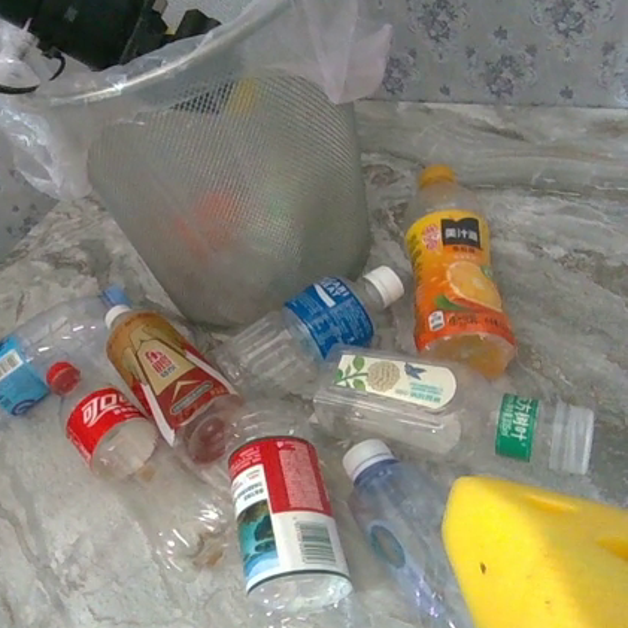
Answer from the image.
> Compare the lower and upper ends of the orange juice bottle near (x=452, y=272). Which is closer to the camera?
The lower end.
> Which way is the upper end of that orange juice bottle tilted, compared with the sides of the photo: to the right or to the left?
To the left.
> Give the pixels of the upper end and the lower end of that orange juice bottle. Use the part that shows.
(x=435, y=165) and (x=468, y=380)
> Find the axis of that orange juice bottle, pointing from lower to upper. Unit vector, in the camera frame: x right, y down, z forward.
[0.04, -0.79, 0.62]
